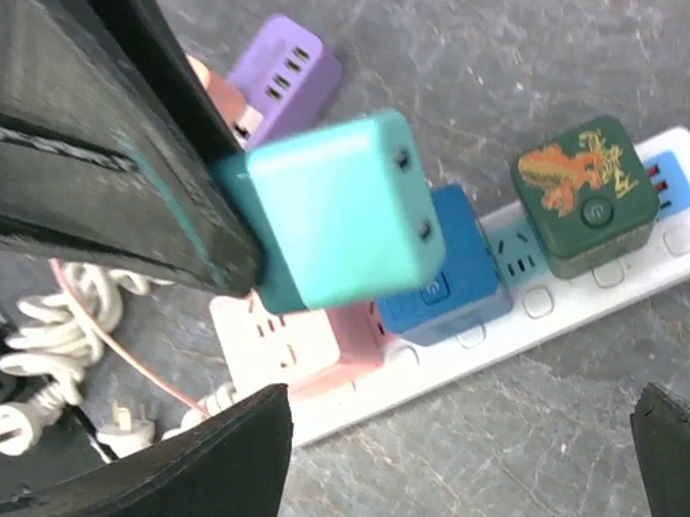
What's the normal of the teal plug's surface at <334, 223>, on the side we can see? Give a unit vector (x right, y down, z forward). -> x=-0.34, y=0.31, z=-0.89
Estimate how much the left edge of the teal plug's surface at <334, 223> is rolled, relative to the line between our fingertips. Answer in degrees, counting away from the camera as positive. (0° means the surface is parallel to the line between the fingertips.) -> 9
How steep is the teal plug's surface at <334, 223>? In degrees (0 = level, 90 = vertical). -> 30 degrees
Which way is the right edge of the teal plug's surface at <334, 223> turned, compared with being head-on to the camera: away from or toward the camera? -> toward the camera
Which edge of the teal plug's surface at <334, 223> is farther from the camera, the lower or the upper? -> the lower edge
